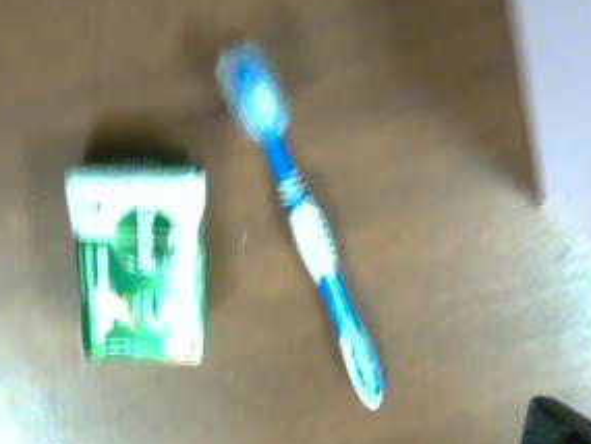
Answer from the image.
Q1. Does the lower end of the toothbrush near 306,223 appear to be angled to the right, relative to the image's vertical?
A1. Yes

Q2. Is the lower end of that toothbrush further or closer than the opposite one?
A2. Further

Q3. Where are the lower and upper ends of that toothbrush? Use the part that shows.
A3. 379,407 and 235,46

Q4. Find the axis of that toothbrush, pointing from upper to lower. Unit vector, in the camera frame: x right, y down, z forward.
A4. x=0.34, y=0.85, z=0.39

